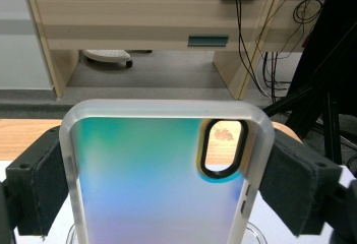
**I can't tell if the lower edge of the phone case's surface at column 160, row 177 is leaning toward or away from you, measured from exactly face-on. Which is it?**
away

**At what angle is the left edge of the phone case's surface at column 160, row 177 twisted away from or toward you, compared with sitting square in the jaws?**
toward by 2°

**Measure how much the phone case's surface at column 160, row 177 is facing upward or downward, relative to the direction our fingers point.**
down by 5°

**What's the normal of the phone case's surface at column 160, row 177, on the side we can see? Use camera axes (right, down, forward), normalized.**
(0.19, 0.39, -0.90)

